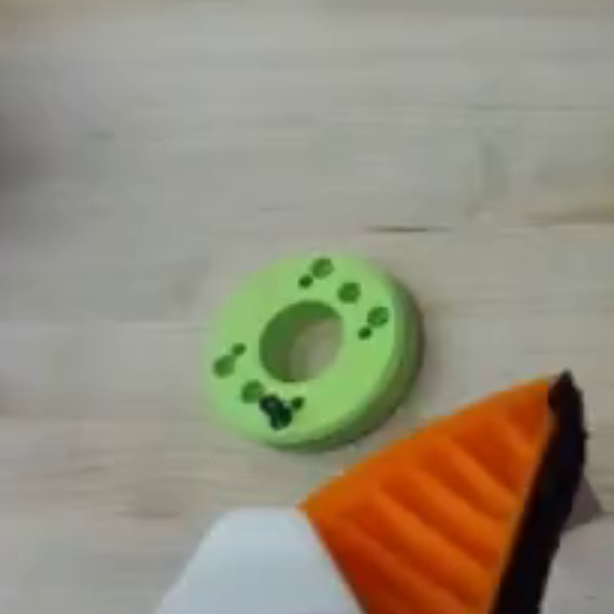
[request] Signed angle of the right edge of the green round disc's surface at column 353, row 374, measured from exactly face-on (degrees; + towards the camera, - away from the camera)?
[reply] 29
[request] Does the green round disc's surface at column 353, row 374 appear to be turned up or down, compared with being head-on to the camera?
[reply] up
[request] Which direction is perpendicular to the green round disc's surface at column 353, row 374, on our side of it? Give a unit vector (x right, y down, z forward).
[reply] x=-0.48, y=-0.38, z=-0.79
